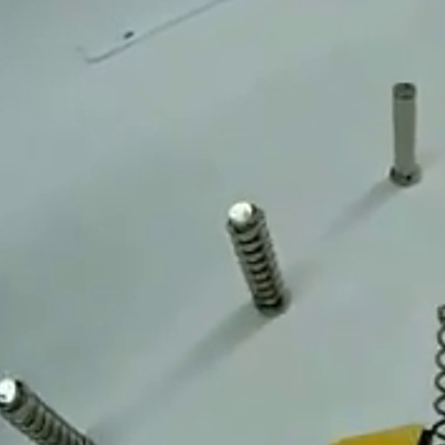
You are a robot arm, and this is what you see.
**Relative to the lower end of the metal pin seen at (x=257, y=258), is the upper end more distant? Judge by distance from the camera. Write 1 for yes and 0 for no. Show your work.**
Ends: upper (x=240, y=202); lower (x=275, y=313)
Axis, lower to upper (right, down, forward): x=-0.24, y=-0.72, z=-0.65
Result: 0

